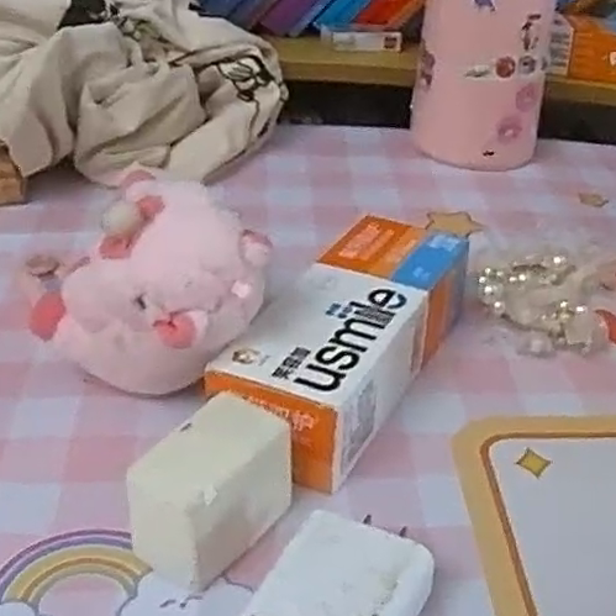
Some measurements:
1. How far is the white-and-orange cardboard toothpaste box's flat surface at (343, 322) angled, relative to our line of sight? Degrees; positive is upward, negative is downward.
58
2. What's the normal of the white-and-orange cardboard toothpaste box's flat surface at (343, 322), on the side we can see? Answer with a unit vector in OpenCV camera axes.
(0.04, -0.85, -0.52)
